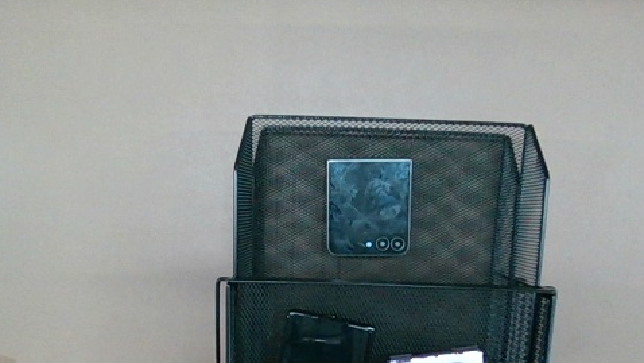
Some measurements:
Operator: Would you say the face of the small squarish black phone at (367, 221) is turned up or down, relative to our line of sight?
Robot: Down.
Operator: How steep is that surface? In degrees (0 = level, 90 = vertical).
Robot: 22 degrees.
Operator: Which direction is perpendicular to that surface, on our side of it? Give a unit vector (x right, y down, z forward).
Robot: x=0.01, y=0.32, z=-0.95
